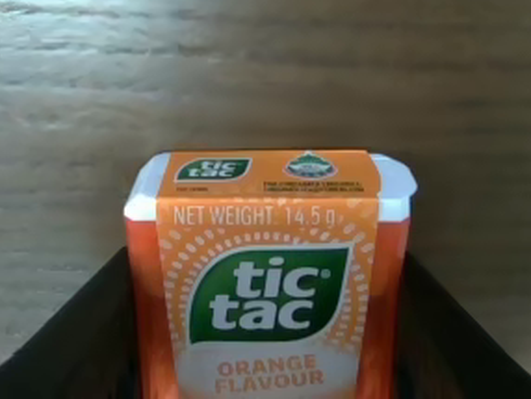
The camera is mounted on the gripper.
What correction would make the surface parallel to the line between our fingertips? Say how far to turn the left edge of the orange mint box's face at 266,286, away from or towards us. turn it 6 degrees away from us
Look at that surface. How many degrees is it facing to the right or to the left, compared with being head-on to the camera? 4 degrees right
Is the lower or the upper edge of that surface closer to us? upper
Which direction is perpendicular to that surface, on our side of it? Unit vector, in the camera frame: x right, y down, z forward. x=0.06, y=0.48, z=-0.88
